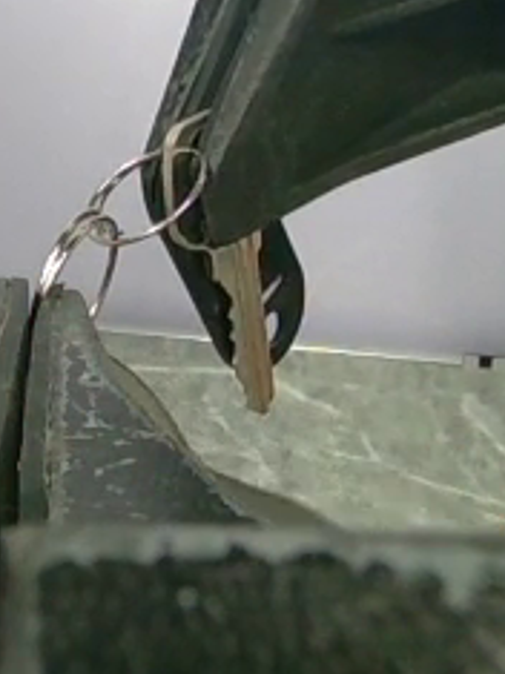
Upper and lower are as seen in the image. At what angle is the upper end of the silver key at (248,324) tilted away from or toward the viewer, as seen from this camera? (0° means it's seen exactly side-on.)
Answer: Toward by 39°.
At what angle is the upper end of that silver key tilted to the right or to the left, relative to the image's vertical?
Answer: Left by 10°.
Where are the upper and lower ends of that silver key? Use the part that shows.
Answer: (233,236) and (263,414)
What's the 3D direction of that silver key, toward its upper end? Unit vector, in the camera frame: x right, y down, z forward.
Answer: [-0.12, -0.76, -0.64]
